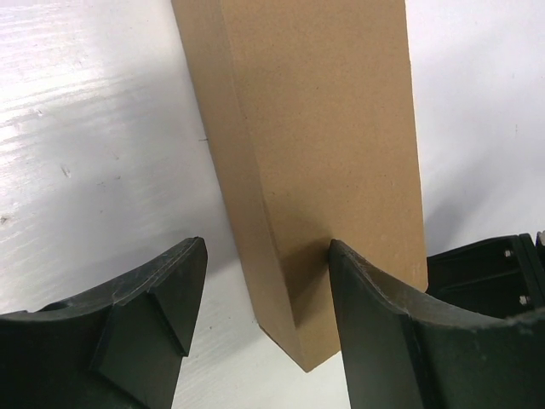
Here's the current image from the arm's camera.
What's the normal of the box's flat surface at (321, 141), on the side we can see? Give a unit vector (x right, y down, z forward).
(0.50, 0.16, -0.85)
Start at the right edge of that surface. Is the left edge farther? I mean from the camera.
no
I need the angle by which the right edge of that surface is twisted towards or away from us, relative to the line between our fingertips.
away by 31°
